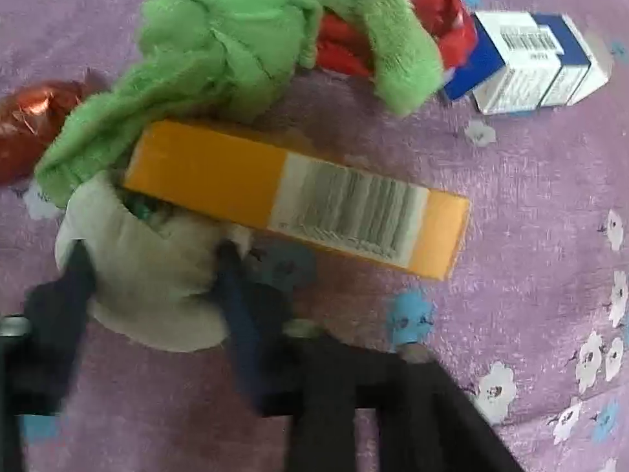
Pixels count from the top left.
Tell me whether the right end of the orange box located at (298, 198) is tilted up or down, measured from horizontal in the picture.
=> down
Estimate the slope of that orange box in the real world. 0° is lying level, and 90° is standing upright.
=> 3°
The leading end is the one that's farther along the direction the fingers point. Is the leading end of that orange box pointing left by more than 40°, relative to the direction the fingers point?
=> yes
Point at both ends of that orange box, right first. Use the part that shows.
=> (459, 248) and (133, 146)
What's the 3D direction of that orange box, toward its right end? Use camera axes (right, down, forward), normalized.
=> [0.95, 0.31, 0.01]
